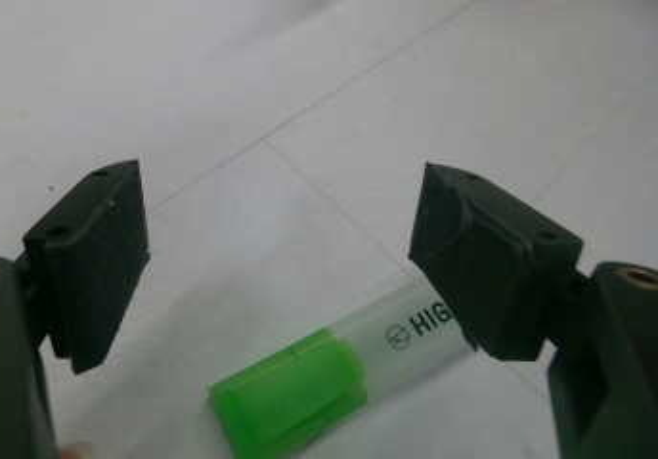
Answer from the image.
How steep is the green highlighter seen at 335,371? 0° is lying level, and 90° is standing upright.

1°

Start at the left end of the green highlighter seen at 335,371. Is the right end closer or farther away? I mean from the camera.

farther away

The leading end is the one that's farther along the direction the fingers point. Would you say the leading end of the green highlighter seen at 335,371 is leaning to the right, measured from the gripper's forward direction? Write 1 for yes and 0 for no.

1

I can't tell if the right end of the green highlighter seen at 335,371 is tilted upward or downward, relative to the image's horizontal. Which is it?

upward

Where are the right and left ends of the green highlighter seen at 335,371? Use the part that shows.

446,308 and 224,433

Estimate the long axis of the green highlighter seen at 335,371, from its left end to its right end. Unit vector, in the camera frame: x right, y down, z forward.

x=0.83, y=-0.38, z=0.42

